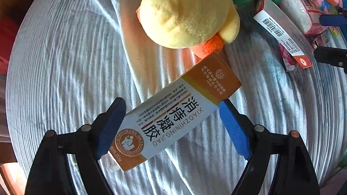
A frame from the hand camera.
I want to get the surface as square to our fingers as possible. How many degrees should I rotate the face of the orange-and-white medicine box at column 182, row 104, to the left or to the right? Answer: turn it 5 degrees to the left
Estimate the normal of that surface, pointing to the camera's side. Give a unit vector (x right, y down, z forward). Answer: x=0.11, y=-0.04, z=-0.99
